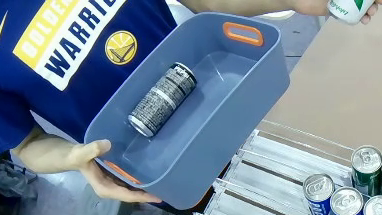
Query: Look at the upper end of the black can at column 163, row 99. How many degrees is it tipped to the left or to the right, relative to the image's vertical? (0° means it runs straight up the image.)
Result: Right by 40°
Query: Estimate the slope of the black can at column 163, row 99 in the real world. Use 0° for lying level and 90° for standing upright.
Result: 1°
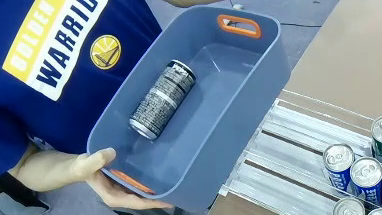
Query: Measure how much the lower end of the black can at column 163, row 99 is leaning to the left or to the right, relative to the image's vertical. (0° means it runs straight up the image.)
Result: Left by 35°
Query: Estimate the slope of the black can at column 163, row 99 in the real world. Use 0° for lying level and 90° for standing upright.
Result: 0°
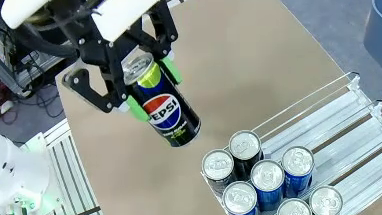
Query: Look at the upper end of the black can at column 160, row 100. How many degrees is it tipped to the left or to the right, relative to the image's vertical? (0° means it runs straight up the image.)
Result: Left by 34°
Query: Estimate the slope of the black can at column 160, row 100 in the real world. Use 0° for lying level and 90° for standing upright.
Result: 62°
